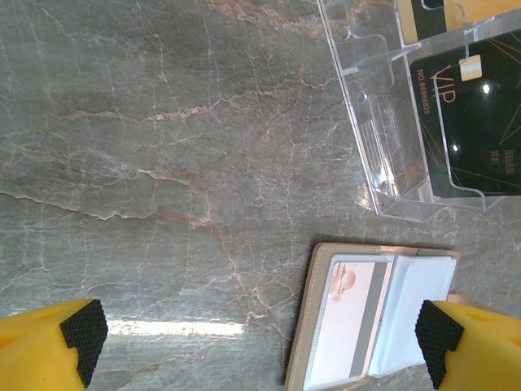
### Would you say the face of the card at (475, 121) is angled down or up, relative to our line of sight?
down

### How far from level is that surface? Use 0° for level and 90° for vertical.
63 degrees

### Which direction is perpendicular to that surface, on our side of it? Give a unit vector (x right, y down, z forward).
x=-0.52, y=0.51, z=-0.68

